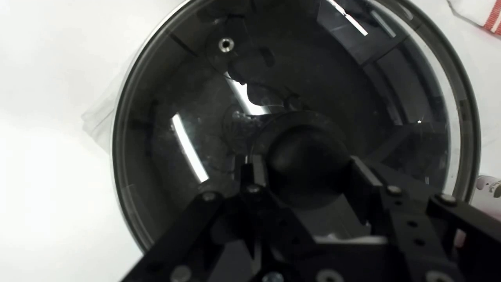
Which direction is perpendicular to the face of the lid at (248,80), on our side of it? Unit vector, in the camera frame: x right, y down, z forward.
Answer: (0.01, 0.02, -1.00)
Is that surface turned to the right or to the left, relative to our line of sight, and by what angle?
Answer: 0 degrees
